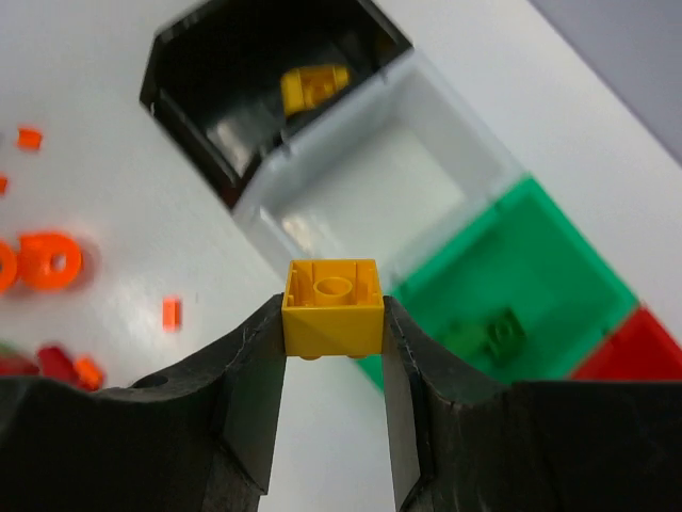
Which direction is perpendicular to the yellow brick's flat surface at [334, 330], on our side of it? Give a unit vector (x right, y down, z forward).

[0.02, 0.48, -0.87]

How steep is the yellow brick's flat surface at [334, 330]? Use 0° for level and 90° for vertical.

36 degrees

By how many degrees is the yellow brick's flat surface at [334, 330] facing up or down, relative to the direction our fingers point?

21 degrees up

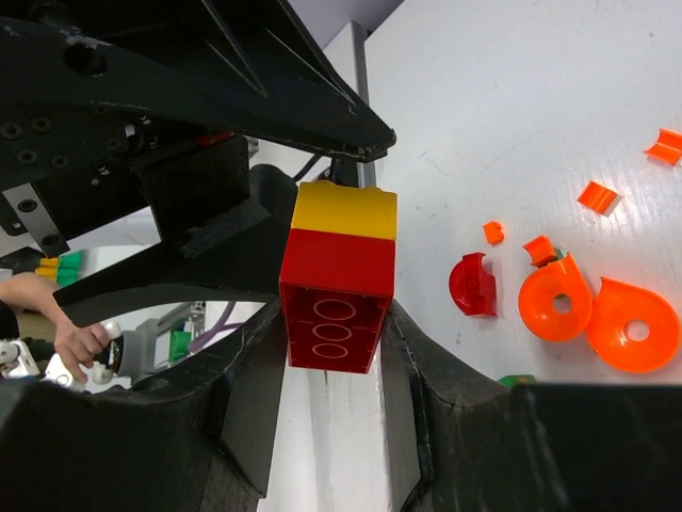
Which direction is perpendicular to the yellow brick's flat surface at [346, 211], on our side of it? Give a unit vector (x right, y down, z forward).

[-0.02, -0.54, -0.84]

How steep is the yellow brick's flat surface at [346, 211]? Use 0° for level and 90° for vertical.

54 degrees

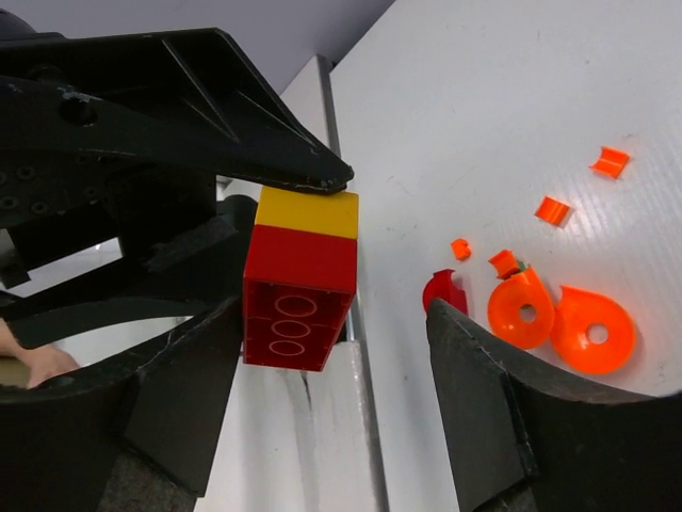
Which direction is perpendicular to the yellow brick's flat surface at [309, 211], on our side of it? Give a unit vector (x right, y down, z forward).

[0.14, -0.62, -0.78]

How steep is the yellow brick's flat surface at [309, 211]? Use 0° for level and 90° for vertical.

64 degrees

